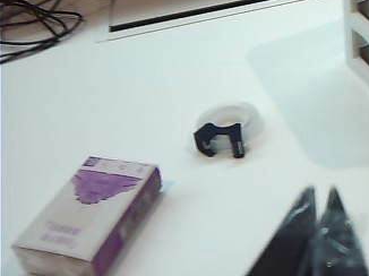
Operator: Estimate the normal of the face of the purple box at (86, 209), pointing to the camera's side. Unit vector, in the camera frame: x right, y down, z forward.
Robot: x=-0.20, y=-0.71, z=-0.67
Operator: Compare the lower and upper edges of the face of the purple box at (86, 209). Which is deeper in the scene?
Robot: The upper edge.
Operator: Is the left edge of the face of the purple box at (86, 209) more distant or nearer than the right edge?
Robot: More distant.
